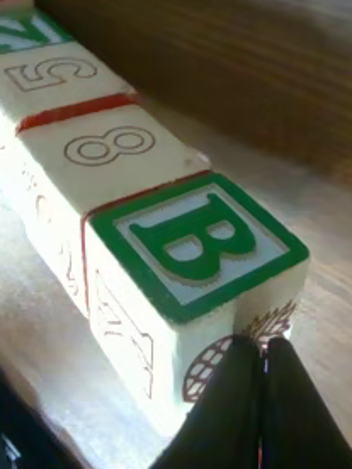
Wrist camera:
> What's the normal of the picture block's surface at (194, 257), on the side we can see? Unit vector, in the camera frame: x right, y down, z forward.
x=0.02, y=-0.69, z=-0.72
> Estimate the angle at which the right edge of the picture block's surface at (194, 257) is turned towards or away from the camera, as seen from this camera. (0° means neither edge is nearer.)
away from the camera by 3 deg
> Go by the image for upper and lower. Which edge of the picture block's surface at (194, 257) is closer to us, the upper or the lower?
the lower edge
